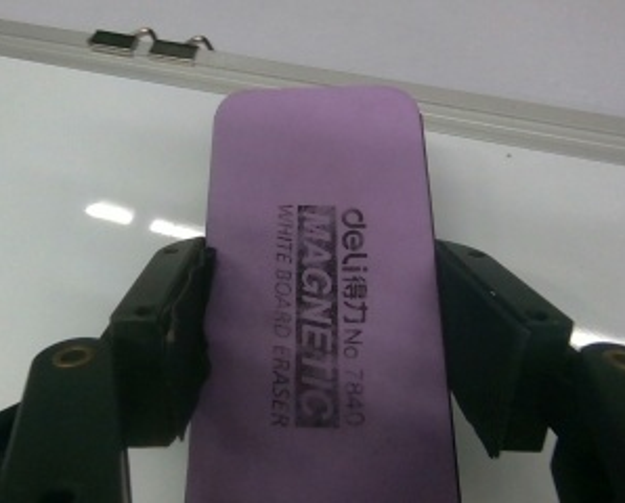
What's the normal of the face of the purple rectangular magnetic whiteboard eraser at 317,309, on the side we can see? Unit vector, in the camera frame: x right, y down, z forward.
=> (0.02, -0.31, -0.95)
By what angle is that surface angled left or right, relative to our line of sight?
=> Right by 2 deg.
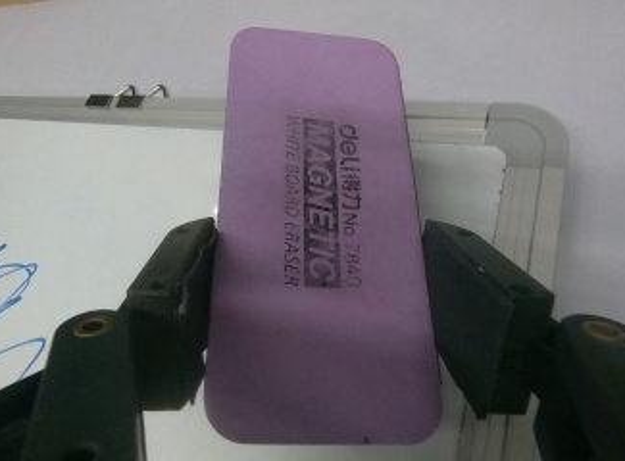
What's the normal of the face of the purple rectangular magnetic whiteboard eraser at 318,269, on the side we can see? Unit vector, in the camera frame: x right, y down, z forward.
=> (0.12, -0.36, -0.93)
